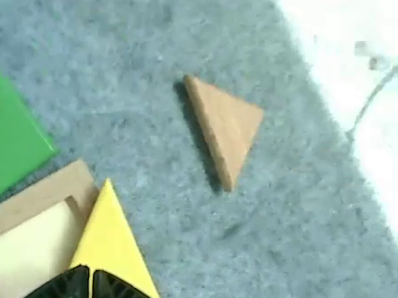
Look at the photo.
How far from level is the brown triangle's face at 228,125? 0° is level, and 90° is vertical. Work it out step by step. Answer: Normal (right, down, forward): x=0.36, y=-0.06, z=-0.93
Up: x=0.35, y=-0.05, z=-0.93
Result: 1°
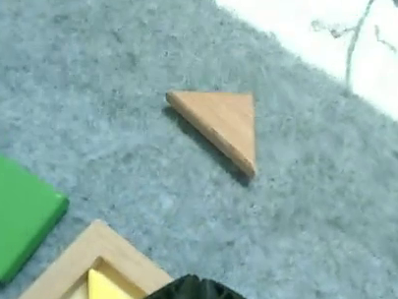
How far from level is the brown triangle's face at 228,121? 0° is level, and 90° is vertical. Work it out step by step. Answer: Normal (right, down, forward): x=0.06, y=-0.45, z=-0.89
Up: x=0.07, y=-0.45, z=-0.89
Result: 0°
